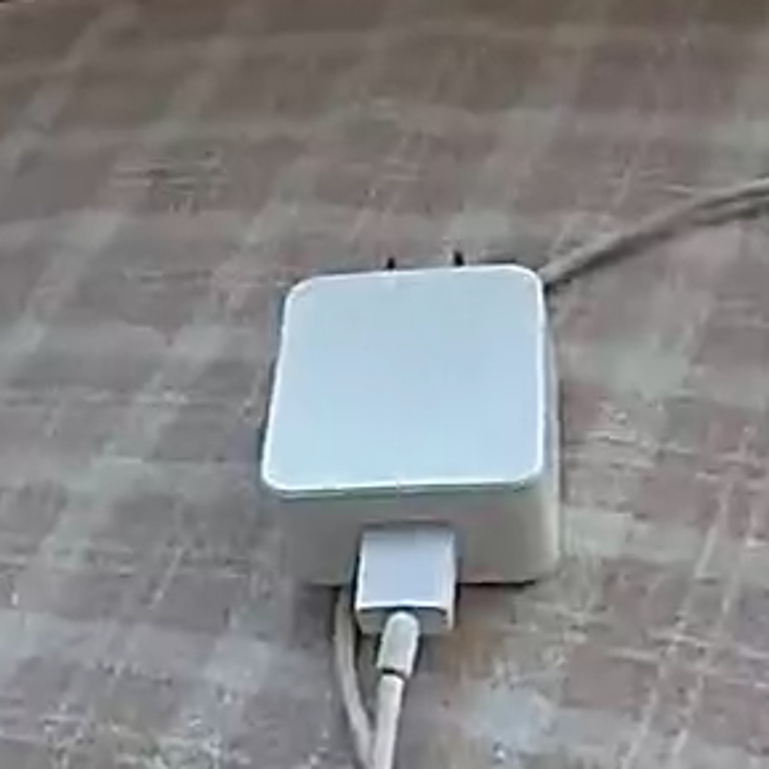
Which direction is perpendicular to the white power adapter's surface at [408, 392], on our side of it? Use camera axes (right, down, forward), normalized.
[-0.21, -0.72, -0.66]
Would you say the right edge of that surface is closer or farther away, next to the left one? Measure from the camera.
closer
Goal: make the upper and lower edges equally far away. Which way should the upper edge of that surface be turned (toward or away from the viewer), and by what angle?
turn it 47 deg toward the viewer
